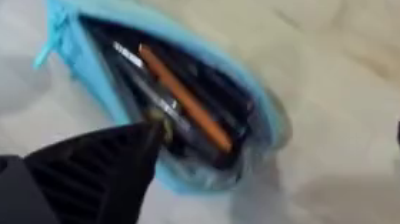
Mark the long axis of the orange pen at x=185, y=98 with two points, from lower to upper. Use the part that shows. x=230, y=150 and x=139, y=46
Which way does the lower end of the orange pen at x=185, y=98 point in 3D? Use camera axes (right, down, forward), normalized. x=0.65, y=0.74, z=-0.18
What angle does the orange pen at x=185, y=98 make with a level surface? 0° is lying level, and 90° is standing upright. 2°
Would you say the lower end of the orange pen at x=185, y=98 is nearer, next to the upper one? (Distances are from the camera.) yes
